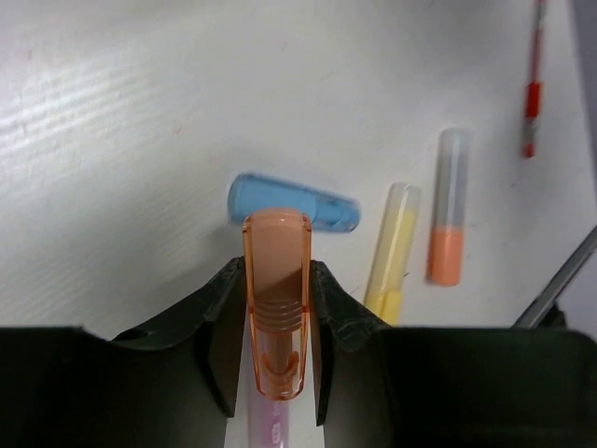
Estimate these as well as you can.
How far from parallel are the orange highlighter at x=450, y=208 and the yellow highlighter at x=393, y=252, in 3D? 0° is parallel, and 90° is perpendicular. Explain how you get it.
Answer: Ends: upper x=455, y=129; lower x=444, y=286
Axis, lower to upper (right, down, forward): x=0.07, y=-1.00, z=0.01
Other ends: upper x=408, y=183; lower x=378, y=321
Other axis, lower to upper: x=0.22, y=-0.97, z=0.07
Result: 10 degrees
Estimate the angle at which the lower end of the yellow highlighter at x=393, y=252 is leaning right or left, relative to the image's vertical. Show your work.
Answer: Ends: lower x=378, y=321; upper x=408, y=183
Result: 12 degrees left
